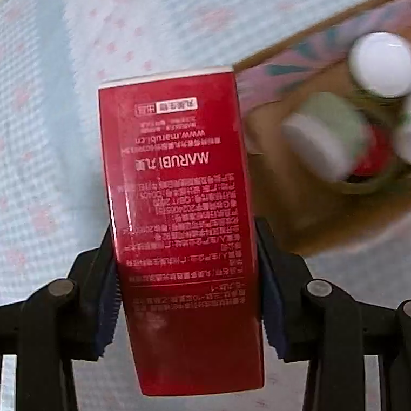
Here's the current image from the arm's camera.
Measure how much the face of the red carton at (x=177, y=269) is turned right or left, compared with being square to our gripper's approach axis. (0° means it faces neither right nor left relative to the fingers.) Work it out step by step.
Normal (right, down, forward): [-0.03, 0.11, -0.99]
Fingers: [-0.06, -0.44, 0.89]
Result: 6° left

